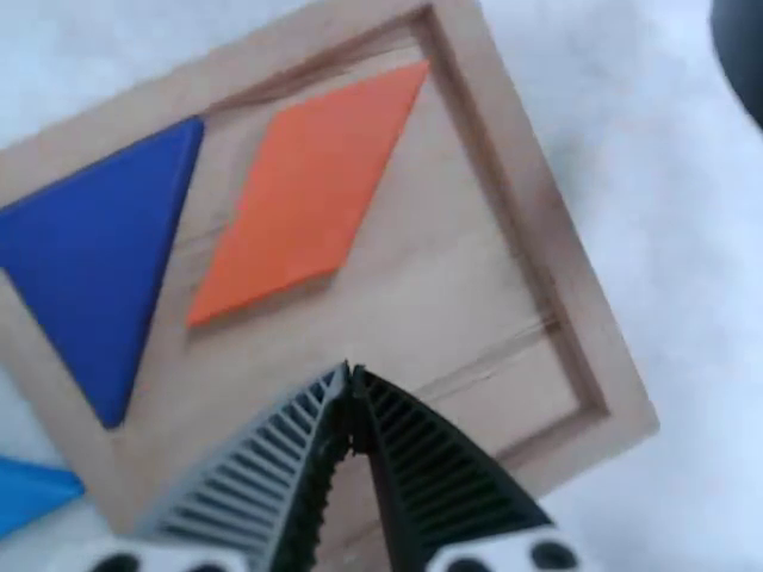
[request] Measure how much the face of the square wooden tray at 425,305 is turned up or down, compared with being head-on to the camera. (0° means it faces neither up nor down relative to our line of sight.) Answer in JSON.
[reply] {"direction": "down", "degrees": 10}
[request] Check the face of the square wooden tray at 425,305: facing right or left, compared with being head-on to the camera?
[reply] Right
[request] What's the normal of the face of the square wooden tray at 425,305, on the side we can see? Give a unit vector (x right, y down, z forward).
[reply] x=0.08, y=0.13, z=-0.99
